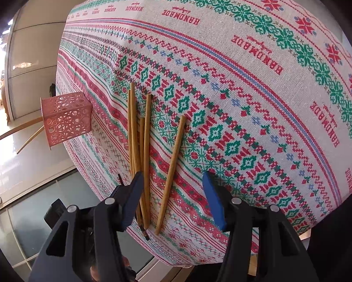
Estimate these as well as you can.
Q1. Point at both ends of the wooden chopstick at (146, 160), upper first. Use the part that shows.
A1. (148, 94) and (149, 225)

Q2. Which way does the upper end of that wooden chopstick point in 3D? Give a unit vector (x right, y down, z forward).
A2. (0.11, -0.90, -0.43)

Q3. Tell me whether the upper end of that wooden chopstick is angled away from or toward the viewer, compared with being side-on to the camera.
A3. Toward the viewer

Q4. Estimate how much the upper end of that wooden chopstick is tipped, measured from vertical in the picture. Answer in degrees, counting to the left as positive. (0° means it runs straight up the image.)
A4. 0

